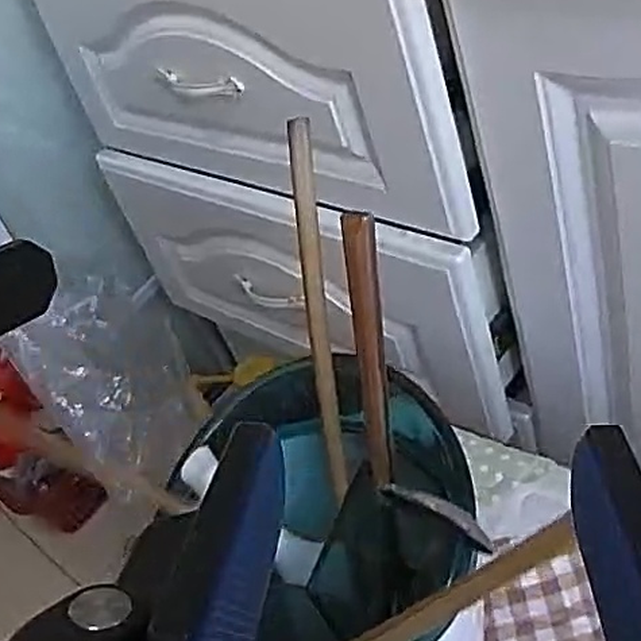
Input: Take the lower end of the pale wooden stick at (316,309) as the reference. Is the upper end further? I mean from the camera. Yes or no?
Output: No
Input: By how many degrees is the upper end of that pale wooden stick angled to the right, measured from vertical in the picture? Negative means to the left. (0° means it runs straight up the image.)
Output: -7
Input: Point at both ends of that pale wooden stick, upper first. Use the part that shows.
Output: (296,117) and (340,501)
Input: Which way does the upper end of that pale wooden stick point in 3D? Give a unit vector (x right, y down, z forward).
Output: x=-0.11, y=-0.95, z=-0.30
